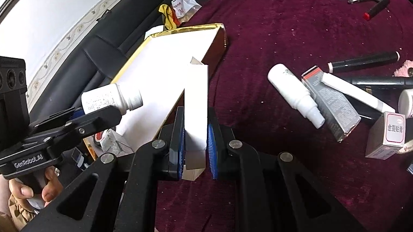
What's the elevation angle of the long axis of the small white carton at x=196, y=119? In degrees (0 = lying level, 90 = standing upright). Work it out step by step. Ends: lower x=194, y=180; upper x=197, y=58
Axis, upper to lower (right, down, forward): [-0.02, 0.98, 0.21]
Up: [-0.41, -0.44, -0.80]
Result: 36°
